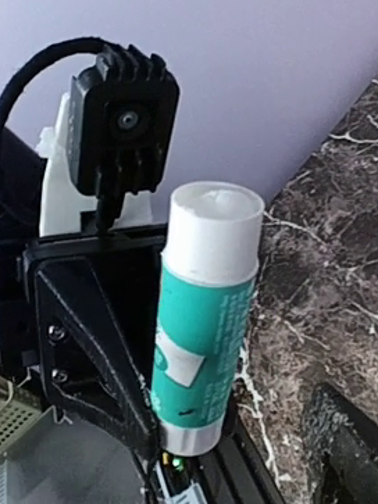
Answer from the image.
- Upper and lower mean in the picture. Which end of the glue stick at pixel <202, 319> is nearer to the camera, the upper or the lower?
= Upper.
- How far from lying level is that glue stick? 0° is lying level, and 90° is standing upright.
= 42 deg.
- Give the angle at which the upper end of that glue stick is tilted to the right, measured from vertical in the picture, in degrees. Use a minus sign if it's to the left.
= 6
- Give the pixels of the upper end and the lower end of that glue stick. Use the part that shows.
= <215, 182> and <185, 456>
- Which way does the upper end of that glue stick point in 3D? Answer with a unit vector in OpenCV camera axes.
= x=0.06, y=-0.89, z=-0.46
